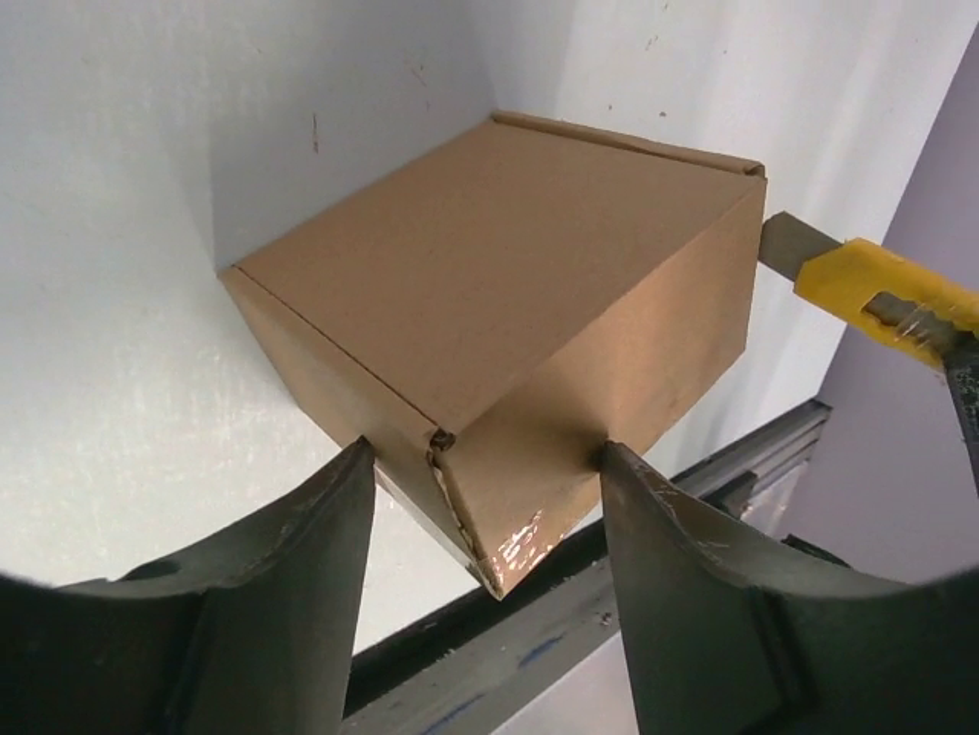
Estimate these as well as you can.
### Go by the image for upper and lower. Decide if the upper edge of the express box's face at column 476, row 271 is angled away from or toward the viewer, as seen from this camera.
away

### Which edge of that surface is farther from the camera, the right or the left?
left

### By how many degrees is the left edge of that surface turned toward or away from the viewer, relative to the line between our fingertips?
11° away

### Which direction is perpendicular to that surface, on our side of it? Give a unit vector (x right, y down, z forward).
[-0.20, -0.71, -0.68]

